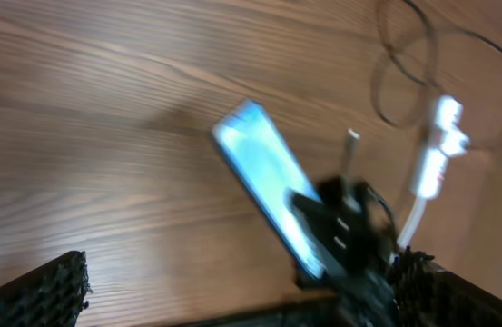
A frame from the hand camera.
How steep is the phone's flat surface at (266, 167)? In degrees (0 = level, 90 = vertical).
32 degrees
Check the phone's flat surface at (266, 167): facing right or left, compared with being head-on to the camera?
right
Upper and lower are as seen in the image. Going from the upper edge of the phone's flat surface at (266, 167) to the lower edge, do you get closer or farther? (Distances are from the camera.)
closer
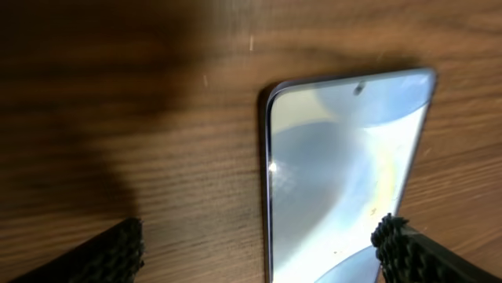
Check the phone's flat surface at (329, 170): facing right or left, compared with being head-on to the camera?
right
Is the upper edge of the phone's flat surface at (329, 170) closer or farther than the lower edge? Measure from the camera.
closer
